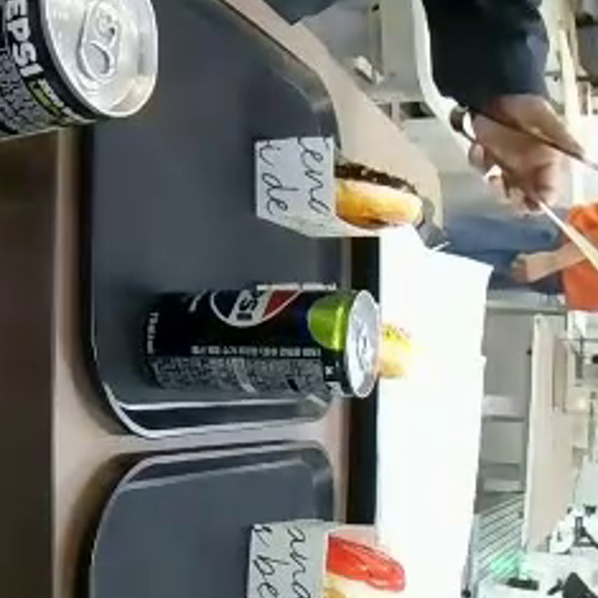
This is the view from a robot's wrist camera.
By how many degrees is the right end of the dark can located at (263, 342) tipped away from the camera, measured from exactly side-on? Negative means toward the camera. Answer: -30
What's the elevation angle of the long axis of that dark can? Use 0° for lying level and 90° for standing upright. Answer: 85 degrees.
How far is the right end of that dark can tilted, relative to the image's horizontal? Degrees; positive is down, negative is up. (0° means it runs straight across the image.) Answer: 0
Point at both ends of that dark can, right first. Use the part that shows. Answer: (380, 343) and (145, 343)
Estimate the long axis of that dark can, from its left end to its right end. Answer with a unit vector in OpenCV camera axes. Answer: (0.89, -0.02, -0.46)
